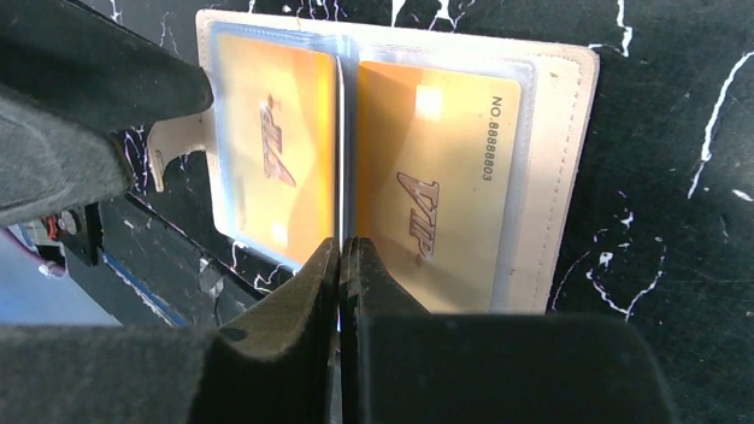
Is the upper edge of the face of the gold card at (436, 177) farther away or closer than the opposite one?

Closer.

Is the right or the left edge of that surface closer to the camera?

The right edge.

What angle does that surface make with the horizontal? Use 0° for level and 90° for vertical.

2 degrees.

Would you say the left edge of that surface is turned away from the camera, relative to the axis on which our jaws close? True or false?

True.

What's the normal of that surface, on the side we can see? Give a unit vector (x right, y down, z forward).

(-0.53, 0.34, -0.78)

